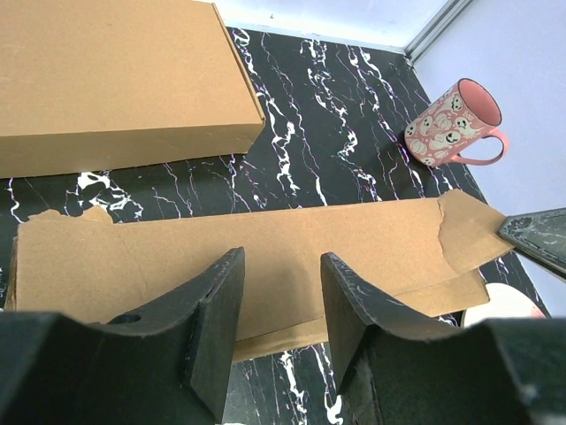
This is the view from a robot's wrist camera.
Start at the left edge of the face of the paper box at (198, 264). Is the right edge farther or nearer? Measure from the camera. farther
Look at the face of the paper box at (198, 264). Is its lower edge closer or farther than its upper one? closer
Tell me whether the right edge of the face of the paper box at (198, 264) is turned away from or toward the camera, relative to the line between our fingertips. away
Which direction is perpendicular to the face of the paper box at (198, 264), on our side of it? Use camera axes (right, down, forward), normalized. (0.36, -0.48, -0.80)
